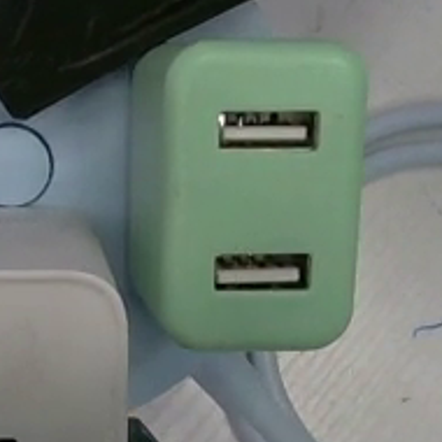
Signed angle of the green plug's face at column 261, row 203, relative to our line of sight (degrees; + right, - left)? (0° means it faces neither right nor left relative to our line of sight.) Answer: 14
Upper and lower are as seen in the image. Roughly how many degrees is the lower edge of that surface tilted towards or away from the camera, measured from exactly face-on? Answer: 10° away
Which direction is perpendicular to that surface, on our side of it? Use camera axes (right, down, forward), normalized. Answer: x=0.21, y=0.18, z=-0.96
